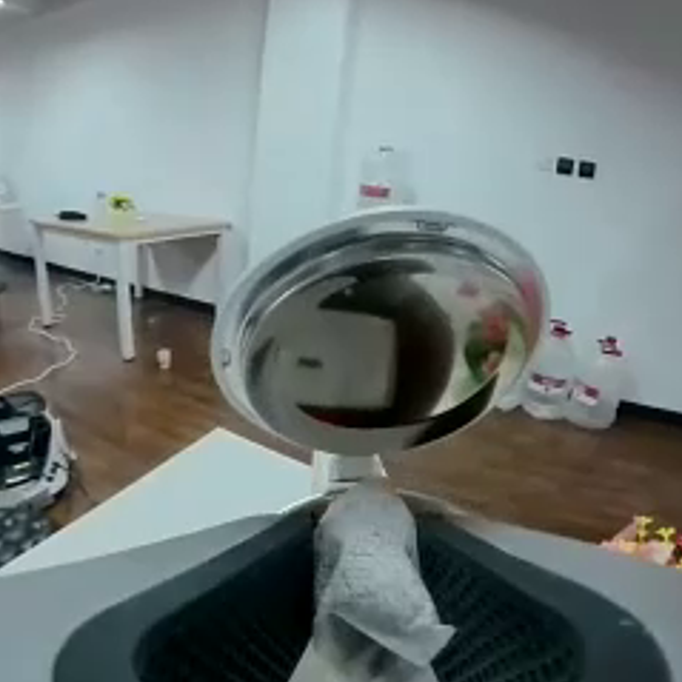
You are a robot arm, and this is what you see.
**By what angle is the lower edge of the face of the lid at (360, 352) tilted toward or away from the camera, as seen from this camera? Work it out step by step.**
Normal (right, down, forward): [0.09, 0.67, -0.74]
Result: 44° away from the camera

